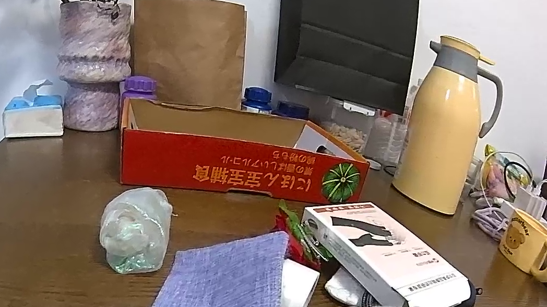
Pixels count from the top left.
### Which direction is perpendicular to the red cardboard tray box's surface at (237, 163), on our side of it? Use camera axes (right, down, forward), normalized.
(0.29, 0.35, -0.89)

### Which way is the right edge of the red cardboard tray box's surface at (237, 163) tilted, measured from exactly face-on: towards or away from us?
away

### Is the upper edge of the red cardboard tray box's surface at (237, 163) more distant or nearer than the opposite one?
nearer

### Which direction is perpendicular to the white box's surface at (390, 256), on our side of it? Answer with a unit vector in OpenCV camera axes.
(0.13, -0.94, -0.30)

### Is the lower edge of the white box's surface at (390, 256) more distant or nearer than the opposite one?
nearer

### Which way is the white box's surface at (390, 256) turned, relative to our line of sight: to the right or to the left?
right

